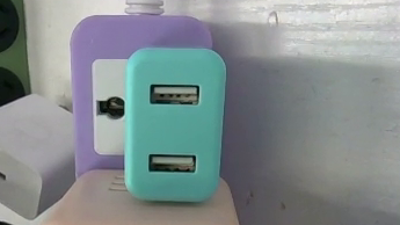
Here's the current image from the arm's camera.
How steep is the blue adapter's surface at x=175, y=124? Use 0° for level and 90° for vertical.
44°
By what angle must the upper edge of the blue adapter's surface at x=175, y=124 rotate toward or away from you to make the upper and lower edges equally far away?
turn it away from me by 1°
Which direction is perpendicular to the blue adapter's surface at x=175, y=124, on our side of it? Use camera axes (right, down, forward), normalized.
x=0.02, y=0.00, z=-1.00
